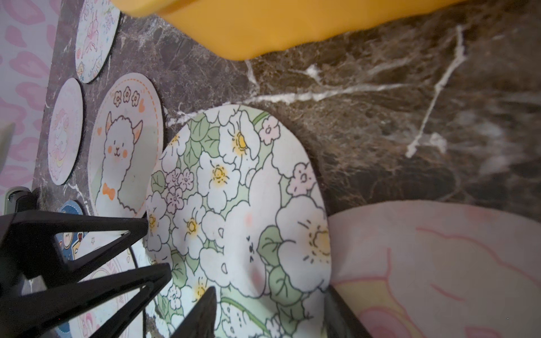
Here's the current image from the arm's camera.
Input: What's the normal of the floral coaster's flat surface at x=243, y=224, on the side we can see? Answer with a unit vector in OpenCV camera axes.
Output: x=-0.50, y=-0.09, z=-0.86
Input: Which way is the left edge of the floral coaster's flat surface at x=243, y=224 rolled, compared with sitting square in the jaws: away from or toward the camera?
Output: Away.
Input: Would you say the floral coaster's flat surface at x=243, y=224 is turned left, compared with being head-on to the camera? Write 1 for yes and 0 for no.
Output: 1
